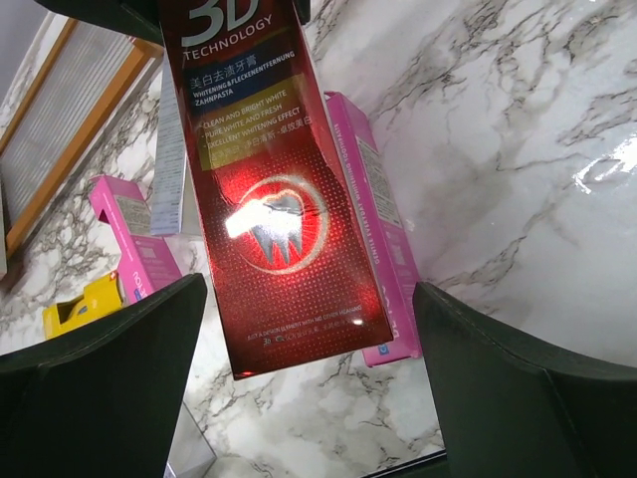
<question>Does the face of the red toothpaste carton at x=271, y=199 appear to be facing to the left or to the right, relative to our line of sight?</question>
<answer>left</answer>
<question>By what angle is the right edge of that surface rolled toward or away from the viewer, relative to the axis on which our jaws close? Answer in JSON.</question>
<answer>{"direction": "toward", "degrees": 11}</answer>
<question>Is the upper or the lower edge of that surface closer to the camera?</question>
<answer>lower</answer>
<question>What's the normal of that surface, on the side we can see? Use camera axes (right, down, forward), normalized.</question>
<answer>(-0.21, -0.16, -0.96)</answer>
